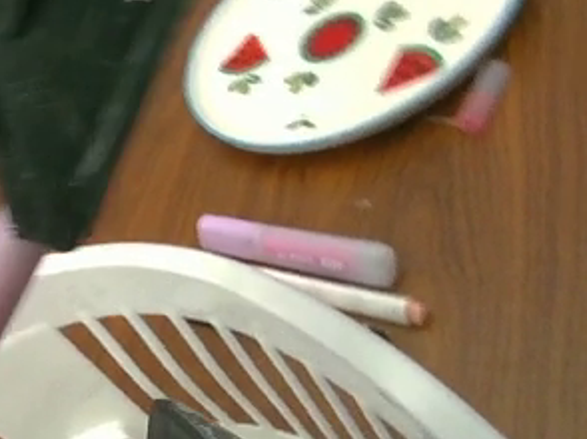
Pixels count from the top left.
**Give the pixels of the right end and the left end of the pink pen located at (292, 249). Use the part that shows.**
(397, 271) and (196, 230)

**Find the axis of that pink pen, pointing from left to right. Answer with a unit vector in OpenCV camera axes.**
[0.84, 0.17, -0.51]

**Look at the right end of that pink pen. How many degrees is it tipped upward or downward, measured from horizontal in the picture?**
Down by 11 deg

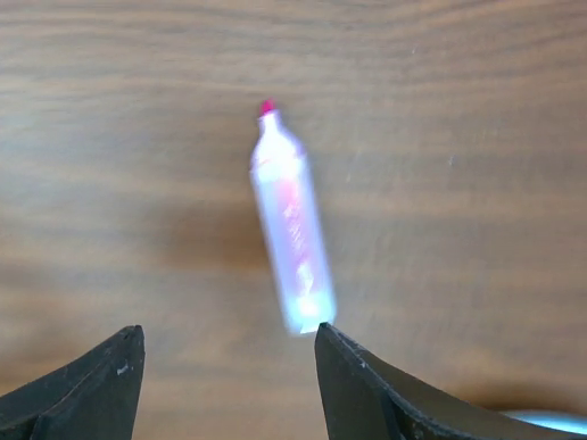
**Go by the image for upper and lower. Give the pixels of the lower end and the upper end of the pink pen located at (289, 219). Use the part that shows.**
(311, 332) and (266, 101)

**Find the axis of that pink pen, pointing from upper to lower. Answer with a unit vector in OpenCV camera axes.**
[0.19, 0.97, 0.15]

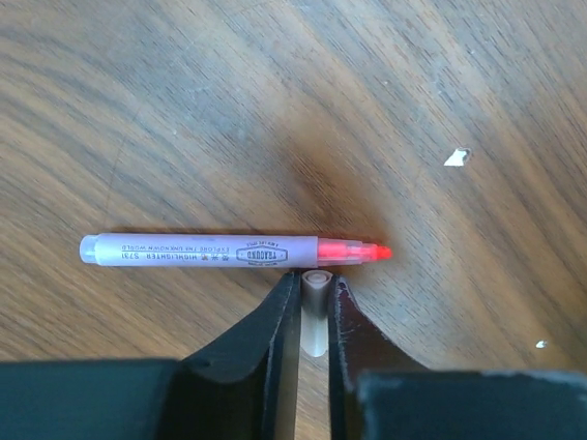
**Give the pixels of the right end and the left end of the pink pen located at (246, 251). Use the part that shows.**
(390, 254) and (80, 247)

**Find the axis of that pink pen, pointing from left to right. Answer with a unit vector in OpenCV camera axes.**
[1.00, 0.02, -0.08]

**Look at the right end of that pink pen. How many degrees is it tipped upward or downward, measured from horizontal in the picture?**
Down by 1 deg

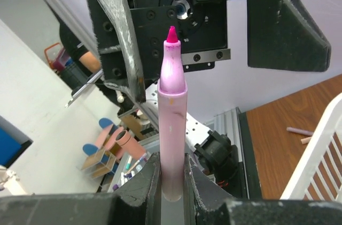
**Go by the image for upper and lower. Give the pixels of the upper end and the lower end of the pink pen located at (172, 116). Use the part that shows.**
(171, 26) and (173, 201)

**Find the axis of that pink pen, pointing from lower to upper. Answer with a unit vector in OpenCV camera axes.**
[-0.02, -0.90, -0.44]

